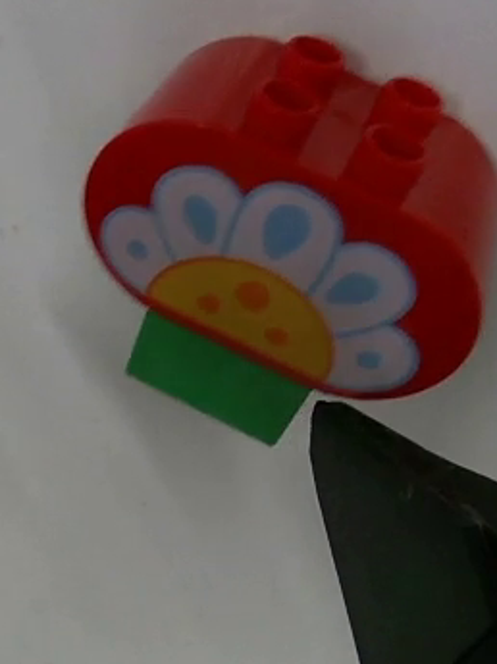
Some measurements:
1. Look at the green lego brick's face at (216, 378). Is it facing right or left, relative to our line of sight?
Left
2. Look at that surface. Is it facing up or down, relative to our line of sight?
Down
